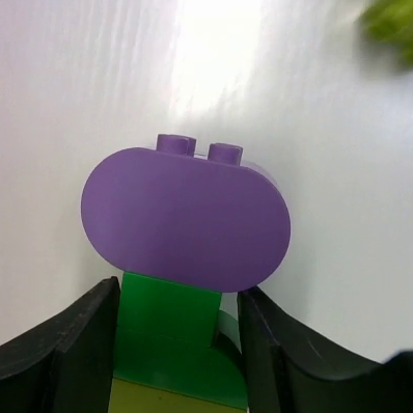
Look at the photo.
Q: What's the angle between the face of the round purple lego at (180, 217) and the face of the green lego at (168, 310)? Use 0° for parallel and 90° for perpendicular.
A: 2°
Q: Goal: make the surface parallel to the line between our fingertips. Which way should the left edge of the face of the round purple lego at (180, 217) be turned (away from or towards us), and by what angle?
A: turn it 6° towards us
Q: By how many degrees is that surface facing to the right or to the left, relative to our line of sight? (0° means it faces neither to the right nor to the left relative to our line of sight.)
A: 8° left
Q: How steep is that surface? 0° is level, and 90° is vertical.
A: 4°
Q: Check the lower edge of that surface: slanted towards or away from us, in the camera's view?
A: away
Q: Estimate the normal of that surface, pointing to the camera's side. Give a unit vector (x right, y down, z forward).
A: [-0.07, 0.17, -0.98]
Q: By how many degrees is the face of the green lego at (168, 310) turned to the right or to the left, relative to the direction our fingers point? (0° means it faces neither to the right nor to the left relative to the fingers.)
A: 9° left
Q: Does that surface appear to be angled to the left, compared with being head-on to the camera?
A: yes
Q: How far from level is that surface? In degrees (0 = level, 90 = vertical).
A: 5°
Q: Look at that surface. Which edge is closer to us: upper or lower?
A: upper
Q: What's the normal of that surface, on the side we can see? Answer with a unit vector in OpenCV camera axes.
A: [-0.10, 0.15, -0.98]
